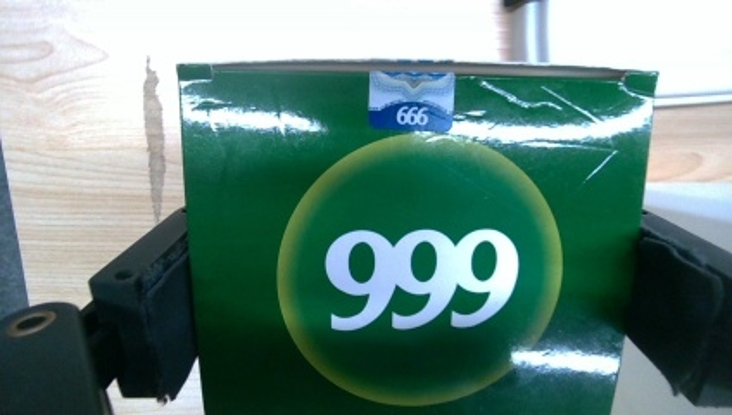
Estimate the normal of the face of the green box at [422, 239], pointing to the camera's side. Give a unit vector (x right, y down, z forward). [0.05, 0.17, -0.98]
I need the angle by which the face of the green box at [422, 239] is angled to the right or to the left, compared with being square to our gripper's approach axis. to the right by 3°
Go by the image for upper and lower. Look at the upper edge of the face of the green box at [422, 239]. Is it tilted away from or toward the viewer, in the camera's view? toward the viewer
